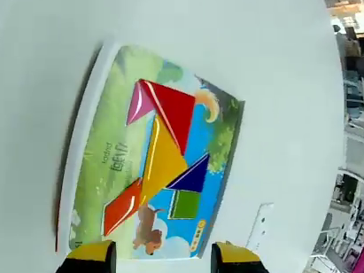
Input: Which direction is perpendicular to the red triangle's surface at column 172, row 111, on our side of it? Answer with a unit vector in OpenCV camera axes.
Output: [0.49, 0.02, -0.87]
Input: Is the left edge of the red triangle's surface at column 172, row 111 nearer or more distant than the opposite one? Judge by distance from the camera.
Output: Nearer
